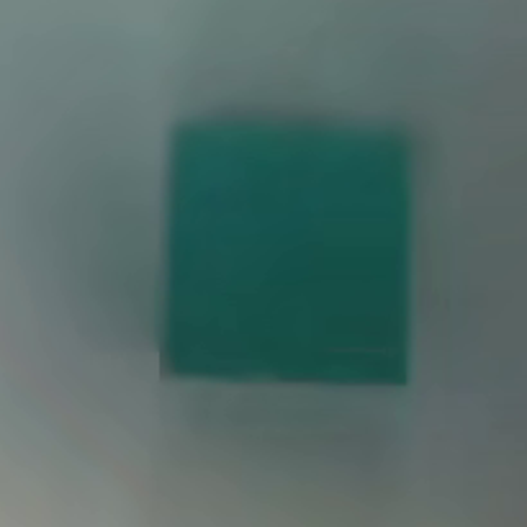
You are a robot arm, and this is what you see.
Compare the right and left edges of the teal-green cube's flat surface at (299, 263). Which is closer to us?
The left edge
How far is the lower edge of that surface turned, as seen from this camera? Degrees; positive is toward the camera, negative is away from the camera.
0
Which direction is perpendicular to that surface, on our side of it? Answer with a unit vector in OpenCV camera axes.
x=0.12, y=0.00, z=-0.99
